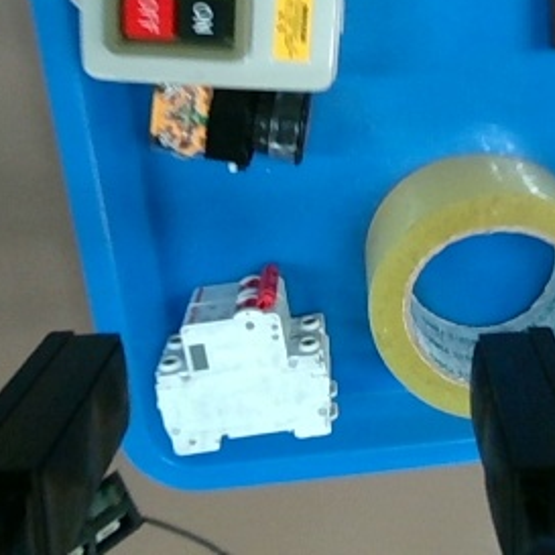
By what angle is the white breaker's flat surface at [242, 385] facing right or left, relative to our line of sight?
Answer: left by 3°
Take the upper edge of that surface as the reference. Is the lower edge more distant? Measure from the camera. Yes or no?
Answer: yes
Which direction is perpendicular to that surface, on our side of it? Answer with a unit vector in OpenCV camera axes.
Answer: (-0.01, 0.43, -0.90)
